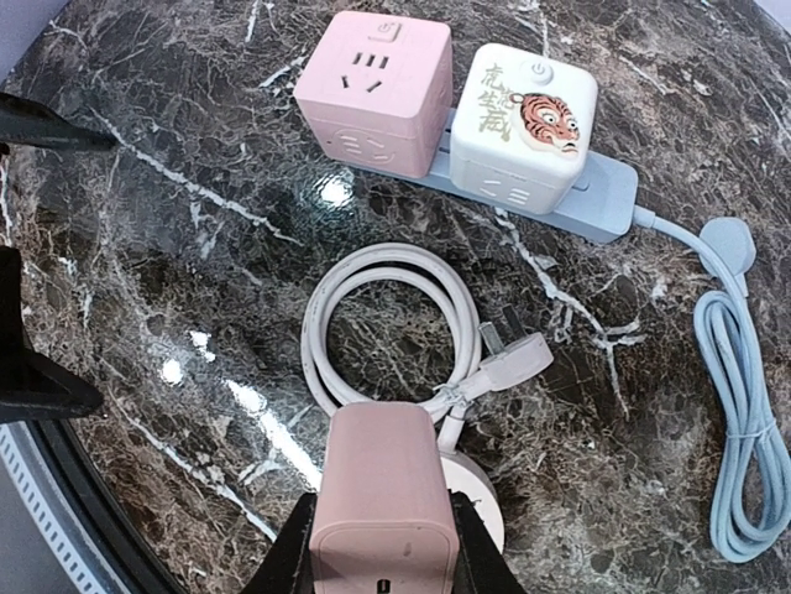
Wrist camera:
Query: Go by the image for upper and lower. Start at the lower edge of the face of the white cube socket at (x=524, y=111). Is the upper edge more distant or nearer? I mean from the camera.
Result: More distant.
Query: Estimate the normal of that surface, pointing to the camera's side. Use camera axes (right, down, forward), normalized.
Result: [-0.12, -0.10, -0.99]
